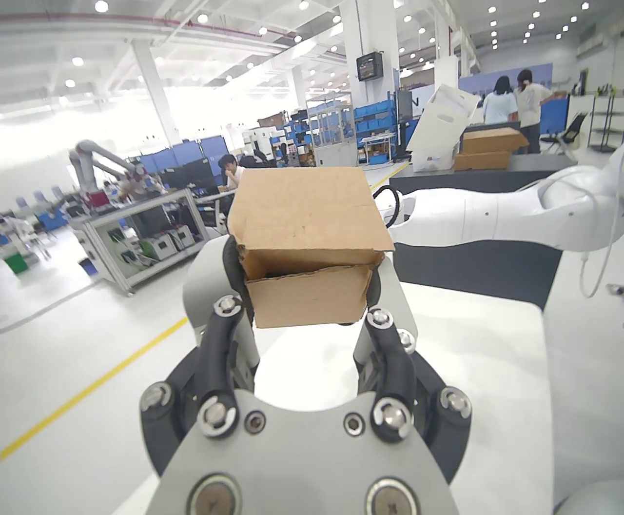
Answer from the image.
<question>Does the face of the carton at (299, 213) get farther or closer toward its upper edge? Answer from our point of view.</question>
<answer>farther</answer>
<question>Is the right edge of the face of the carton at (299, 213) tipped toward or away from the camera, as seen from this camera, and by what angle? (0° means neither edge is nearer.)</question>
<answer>away from the camera by 1 degree</answer>
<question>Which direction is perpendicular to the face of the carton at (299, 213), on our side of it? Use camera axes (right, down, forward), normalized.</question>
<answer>[0.05, -0.65, -0.76]</answer>
